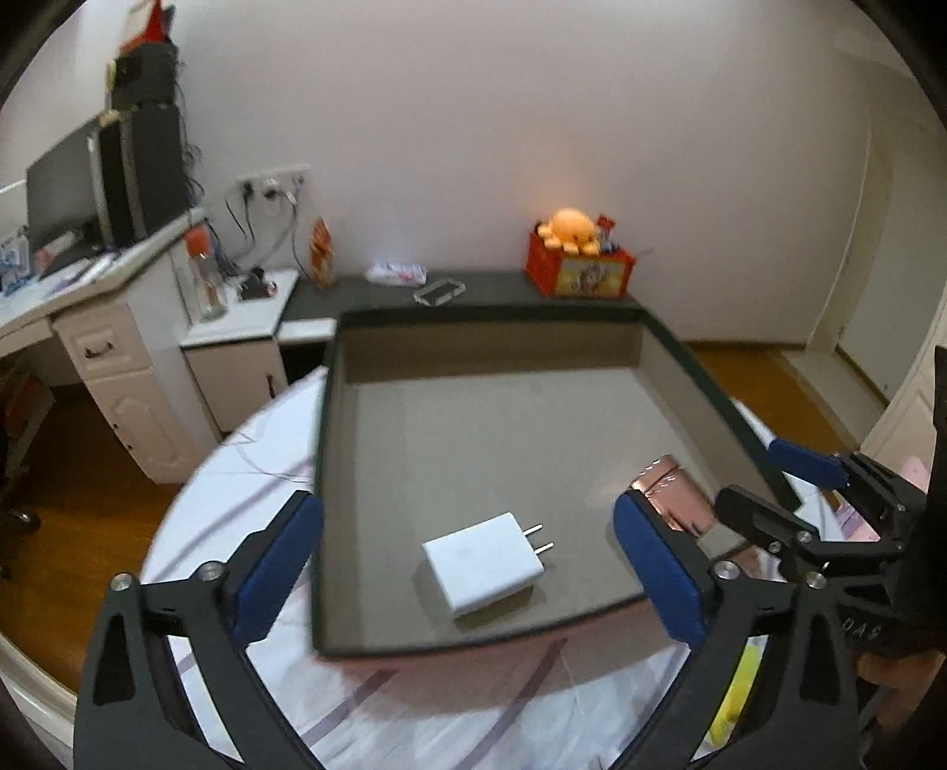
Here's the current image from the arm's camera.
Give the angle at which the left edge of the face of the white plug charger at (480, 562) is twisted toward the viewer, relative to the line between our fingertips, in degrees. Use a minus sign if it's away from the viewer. 4
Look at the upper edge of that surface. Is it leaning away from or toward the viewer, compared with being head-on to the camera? away
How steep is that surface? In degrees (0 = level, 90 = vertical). 0 degrees
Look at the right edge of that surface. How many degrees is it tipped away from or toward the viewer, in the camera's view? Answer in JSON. {"direction": "away", "degrees": 7}
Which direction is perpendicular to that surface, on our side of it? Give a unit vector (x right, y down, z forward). x=0.09, y=-0.74, z=-0.66
